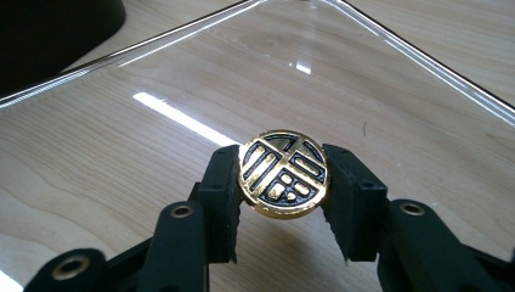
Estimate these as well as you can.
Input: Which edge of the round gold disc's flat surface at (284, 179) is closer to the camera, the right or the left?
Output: The left edge.
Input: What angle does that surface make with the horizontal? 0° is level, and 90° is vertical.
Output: 5 degrees.
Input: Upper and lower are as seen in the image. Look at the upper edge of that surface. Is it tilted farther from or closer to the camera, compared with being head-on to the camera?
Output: Farther from the camera.
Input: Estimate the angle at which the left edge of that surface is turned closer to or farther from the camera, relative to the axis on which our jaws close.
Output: Closer to the camera by 4 degrees.
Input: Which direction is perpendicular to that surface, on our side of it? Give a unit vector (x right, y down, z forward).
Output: [0.07, -0.60, -0.80]
